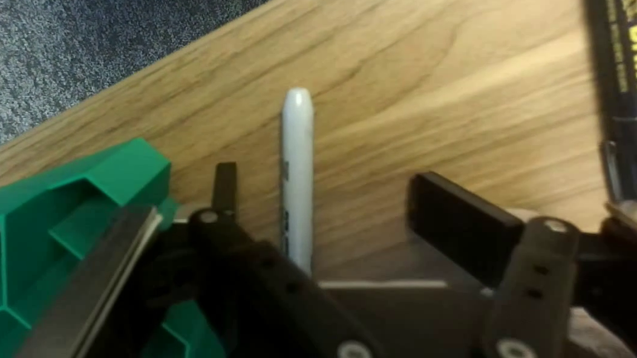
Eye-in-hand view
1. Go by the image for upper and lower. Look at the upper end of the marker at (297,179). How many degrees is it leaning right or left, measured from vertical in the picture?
0 degrees
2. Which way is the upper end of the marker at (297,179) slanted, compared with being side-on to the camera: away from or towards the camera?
towards the camera
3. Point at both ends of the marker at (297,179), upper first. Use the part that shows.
(296,87) and (297,275)
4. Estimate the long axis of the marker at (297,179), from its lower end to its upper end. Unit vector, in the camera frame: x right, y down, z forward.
[0.01, -0.95, -0.31]
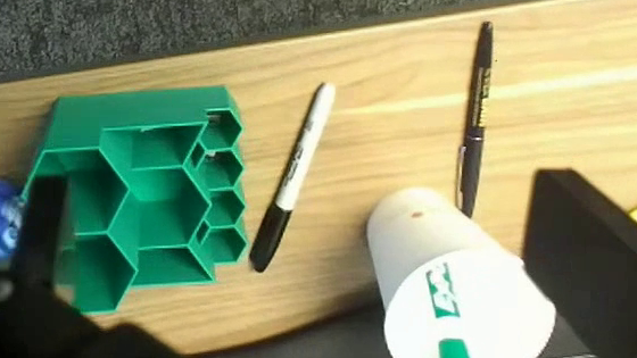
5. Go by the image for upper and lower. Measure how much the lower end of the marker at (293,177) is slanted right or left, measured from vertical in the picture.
22 degrees left
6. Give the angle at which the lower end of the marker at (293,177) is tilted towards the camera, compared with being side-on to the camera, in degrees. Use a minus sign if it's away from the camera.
-20
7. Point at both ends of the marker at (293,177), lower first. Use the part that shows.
(255,270) and (331,84)
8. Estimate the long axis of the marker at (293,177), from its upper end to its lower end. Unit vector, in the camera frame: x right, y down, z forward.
[-0.36, 0.87, 0.33]
